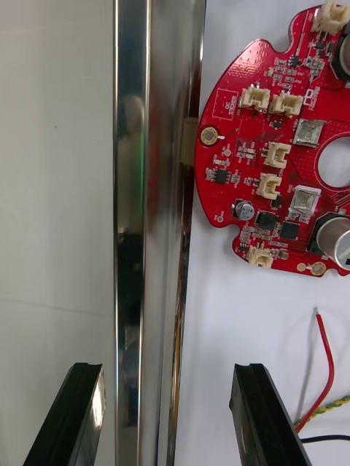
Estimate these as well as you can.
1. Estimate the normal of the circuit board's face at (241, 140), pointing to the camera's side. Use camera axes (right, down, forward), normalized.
(-0.02, 0.31, -0.95)
